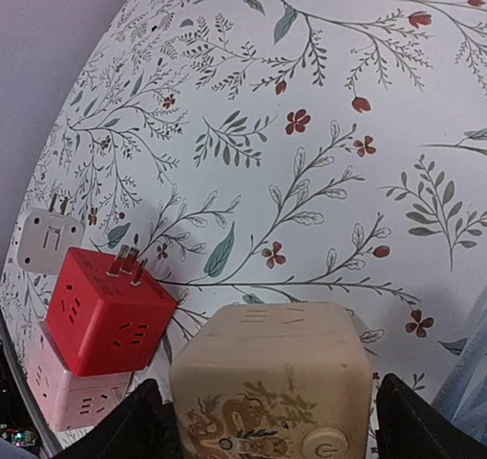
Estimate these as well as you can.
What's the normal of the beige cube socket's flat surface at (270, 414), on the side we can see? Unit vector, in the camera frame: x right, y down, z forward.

x=-0.16, y=-0.06, z=-0.99

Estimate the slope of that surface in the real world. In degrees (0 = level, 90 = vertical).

25°

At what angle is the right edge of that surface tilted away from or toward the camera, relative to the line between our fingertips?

Toward by 5°

